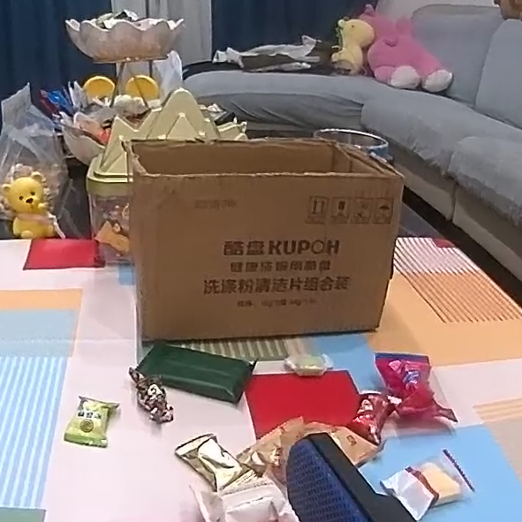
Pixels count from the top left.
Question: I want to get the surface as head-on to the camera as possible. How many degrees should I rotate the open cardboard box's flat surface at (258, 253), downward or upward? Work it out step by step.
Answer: Normal (right, down, forward): [0.25, 0.42, -0.87]
Result: turn it upward by 25°

